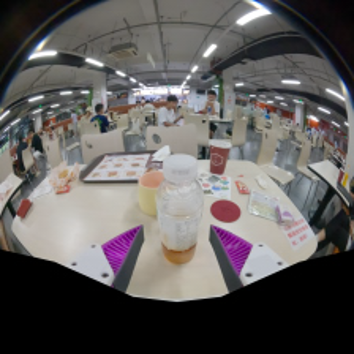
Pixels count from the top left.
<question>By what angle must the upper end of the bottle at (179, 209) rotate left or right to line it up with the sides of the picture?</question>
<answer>Turn it 2 degrees left</answer>
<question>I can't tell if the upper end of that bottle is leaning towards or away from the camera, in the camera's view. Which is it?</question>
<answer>Towards</answer>
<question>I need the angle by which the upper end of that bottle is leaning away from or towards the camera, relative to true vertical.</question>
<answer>10 degrees away</answer>
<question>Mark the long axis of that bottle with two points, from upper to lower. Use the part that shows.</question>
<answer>(181, 155) and (177, 263)</answer>
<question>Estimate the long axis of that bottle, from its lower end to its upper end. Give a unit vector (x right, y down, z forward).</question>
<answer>x=0.02, y=-0.94, z=-0.35</answer>
